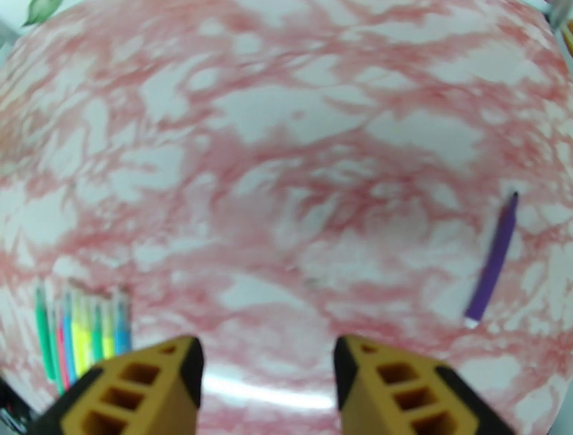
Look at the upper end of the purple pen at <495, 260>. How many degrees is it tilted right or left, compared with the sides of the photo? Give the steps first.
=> Ends: upper <514, 191>; lower <468, 327>
Result: right by 19°
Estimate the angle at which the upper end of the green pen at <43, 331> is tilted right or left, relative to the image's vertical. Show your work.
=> Ends: upper <39, 282>; lower <51, 380>
Result: left by 7°
